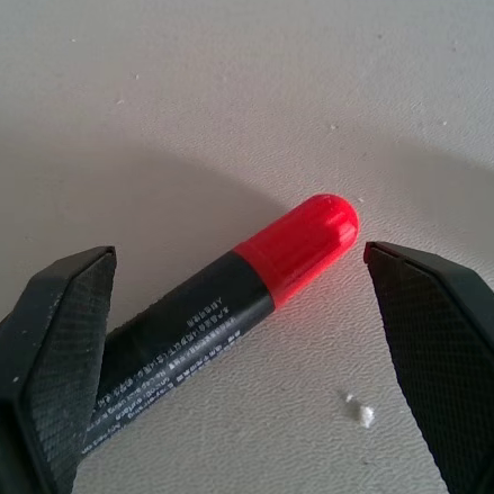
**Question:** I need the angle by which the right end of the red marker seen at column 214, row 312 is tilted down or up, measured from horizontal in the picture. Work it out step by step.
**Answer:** Ends: right column 353, row 208; left column 64, row 423
Result: 37° up

